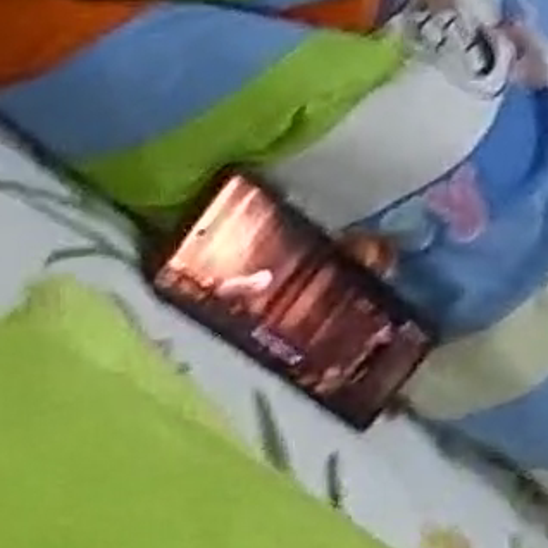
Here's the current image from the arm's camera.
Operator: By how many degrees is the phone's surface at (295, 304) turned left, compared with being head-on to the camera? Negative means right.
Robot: -30
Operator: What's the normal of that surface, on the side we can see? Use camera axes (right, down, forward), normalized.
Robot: (0.46, 0.24, -0.85)
